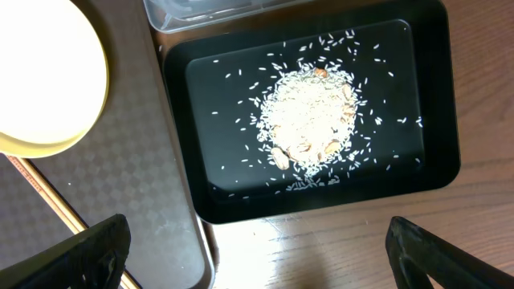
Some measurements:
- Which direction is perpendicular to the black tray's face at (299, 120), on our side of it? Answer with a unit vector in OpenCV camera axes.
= [-0.03, 0.14, -0.99]
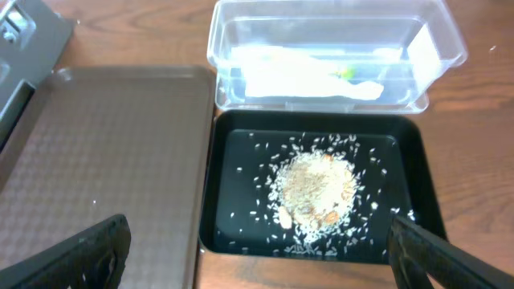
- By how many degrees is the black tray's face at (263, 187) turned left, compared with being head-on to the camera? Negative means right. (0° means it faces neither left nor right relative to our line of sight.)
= 0
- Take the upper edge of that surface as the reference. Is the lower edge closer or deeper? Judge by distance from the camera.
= closer
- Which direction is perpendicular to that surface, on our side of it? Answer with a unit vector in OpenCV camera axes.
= [-0.03, -0.45, -0.89]
